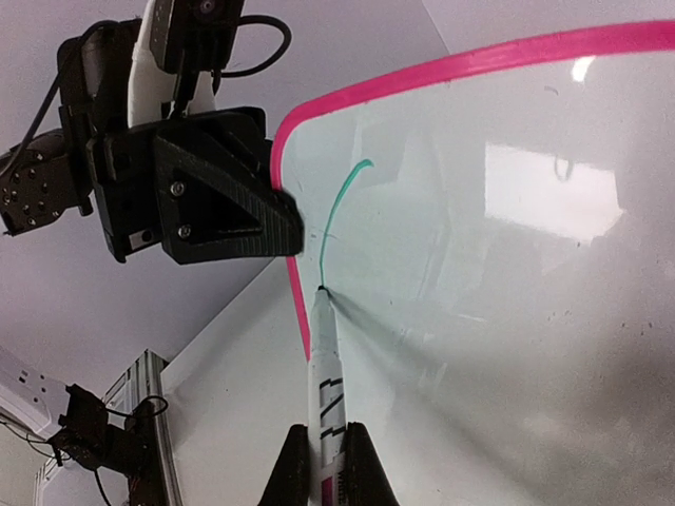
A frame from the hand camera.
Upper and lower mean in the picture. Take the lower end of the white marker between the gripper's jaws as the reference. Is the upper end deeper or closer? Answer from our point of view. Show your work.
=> Ends: upper column 323, row 287; lower column 329, row 505
Axis, lower to upper (right, down, forward): [-0.05, -0.53, 0.85]
Result: Deeper.
